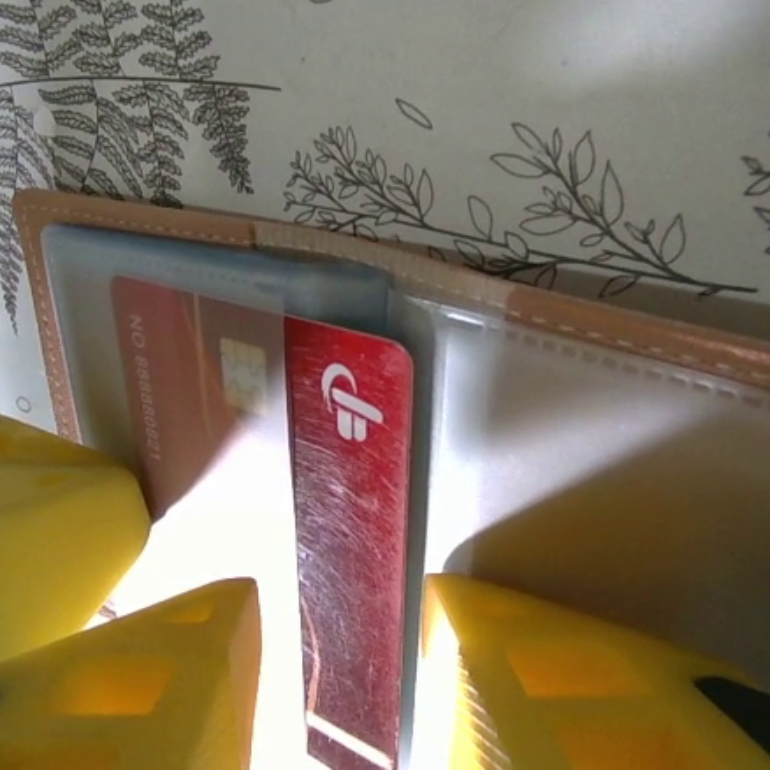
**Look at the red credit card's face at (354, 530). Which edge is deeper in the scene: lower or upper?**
lower

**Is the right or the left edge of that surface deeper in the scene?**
left

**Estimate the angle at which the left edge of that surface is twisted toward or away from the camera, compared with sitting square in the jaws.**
34° away

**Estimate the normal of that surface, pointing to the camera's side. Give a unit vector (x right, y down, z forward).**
(-0.49, 0.38, -0.78)

